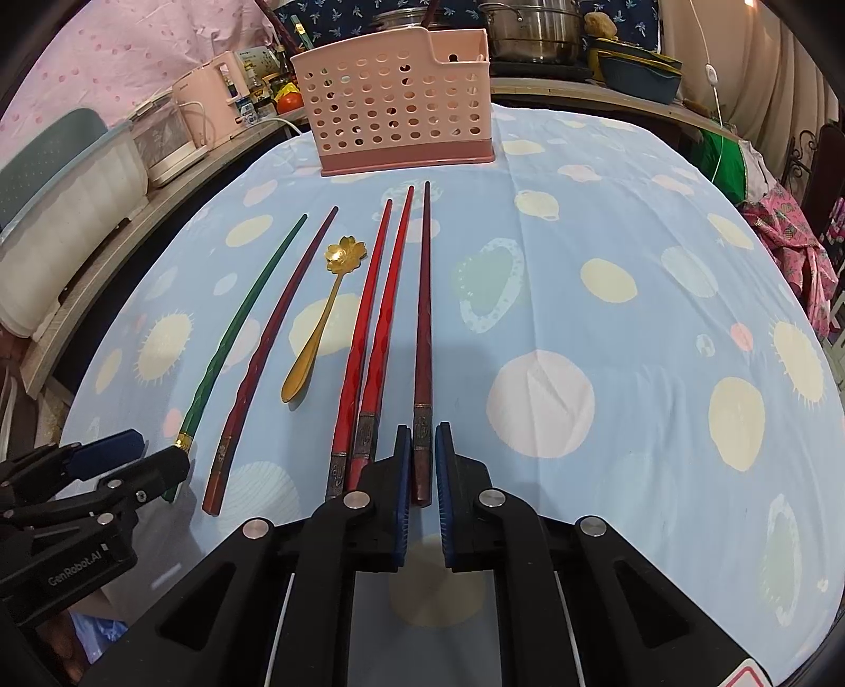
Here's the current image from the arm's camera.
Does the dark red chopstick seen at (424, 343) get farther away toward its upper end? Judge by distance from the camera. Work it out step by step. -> Ends: upper (427, 181); lower (421, 506)
Axis, lower to upper (right, down, forward): (0.02, -0.80, 0.60)
Result: Yes.
